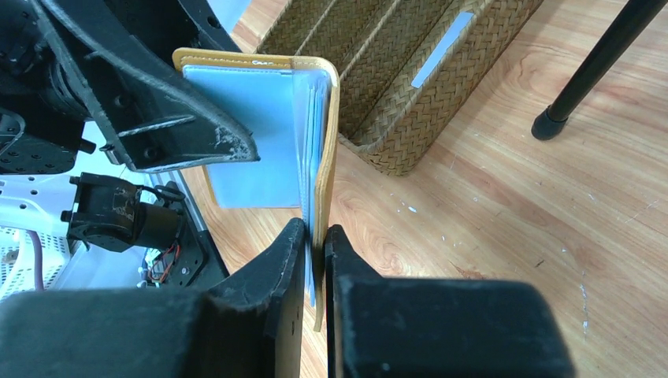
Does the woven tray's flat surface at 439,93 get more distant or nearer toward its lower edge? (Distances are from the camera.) More distant
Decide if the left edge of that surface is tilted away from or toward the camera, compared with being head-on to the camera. Toward the camera
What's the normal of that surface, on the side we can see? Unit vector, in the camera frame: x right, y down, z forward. (0.53, 0.53, -0.66)
